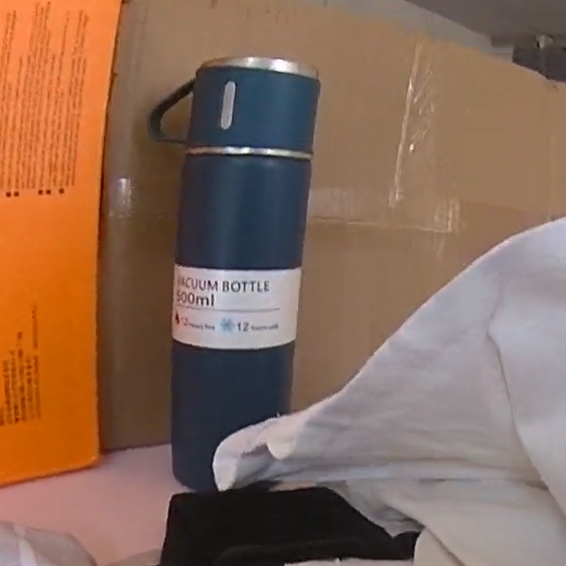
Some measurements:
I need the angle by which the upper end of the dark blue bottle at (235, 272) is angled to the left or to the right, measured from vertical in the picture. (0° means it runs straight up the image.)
right by 7 deg

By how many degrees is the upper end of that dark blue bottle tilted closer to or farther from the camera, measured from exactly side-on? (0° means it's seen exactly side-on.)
closer by 7 deg

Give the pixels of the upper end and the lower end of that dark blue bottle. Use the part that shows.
(269, 58) and (216, 491)

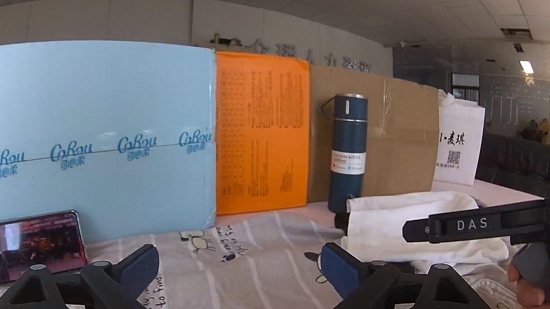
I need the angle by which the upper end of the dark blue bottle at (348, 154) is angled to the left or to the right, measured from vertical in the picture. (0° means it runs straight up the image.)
right by 7 deg

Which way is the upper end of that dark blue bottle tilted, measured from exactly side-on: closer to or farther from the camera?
closer

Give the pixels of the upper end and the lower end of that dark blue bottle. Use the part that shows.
(354, 94) and (339, 213)

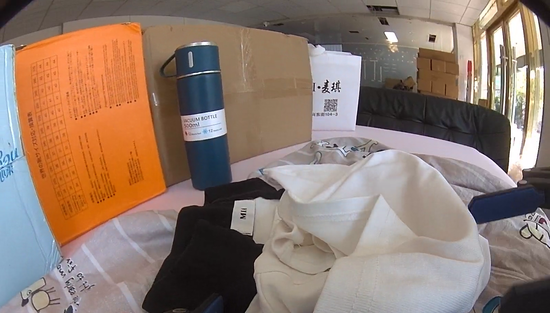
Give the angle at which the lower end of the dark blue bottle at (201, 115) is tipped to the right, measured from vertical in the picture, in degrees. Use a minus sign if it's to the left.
7

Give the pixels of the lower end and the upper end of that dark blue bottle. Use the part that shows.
(213, 188) and (194, 42)

